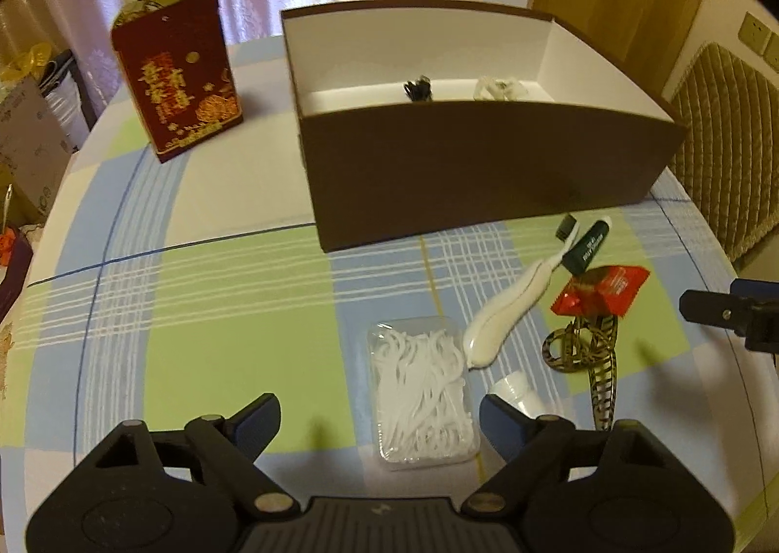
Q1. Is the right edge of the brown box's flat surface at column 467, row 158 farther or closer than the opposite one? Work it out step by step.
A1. Normal (right, down, forward): x=0.26, y=0.83, z=-0.50
Result: farther

